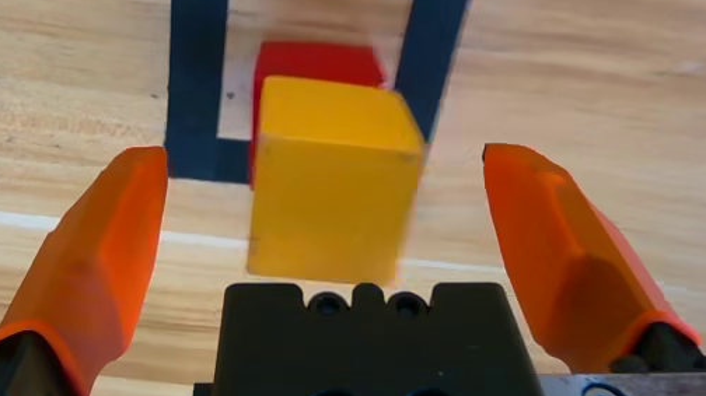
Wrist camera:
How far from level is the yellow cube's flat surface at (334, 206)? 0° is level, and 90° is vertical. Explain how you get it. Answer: Normal (right, down, forward): x=0.08, y=0.52, z=-0.85
Up: x=0.08, y=0.53, z=-0.84
Result: 1 deg
